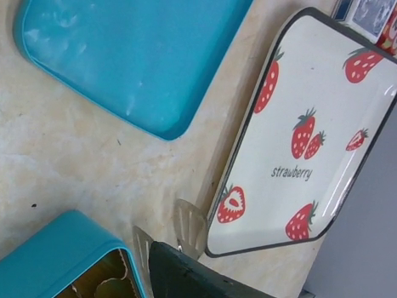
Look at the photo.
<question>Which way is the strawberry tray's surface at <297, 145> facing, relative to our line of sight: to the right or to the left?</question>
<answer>to the right</answer>
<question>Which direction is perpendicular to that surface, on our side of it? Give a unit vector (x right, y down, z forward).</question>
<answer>x=0.77, y=0.30, z=-0.56</answer>
